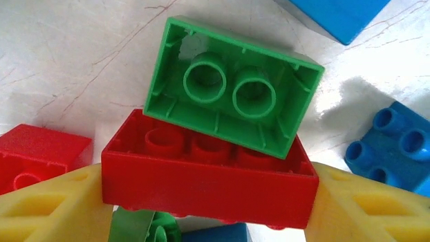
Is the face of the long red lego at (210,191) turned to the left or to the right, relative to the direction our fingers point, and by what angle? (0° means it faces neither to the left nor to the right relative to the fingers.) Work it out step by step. Normal (right, down, forward): (-0.02, 0.38, -0.92)
Fingers: (-0.03, -0.58, 0.82)
Result: to the left by 3 degrees
